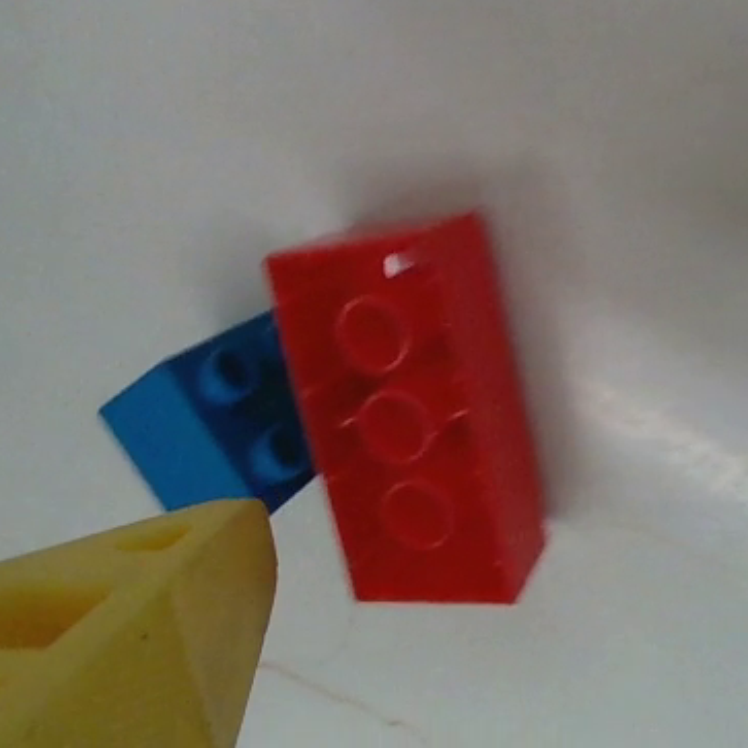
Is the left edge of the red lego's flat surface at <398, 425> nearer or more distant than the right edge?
More distant
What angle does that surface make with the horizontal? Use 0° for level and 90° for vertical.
0°
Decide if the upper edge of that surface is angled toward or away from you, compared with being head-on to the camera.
Toward
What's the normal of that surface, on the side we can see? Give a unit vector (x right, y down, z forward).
x=-0.48, y=0.34, z=-0.81
